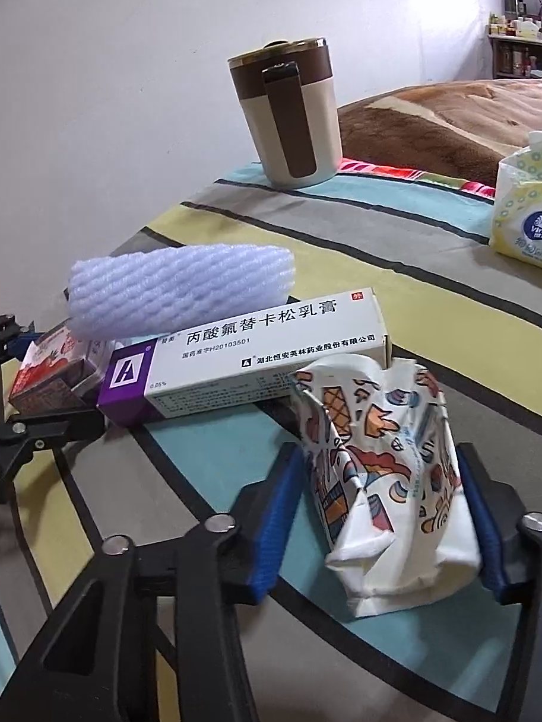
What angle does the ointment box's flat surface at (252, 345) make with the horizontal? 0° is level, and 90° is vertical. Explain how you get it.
Normal (right, down, forward): [-0.30, -0.60, -0.74]
Up: [-0.32, -0.63, -0.70]
Result: 3°

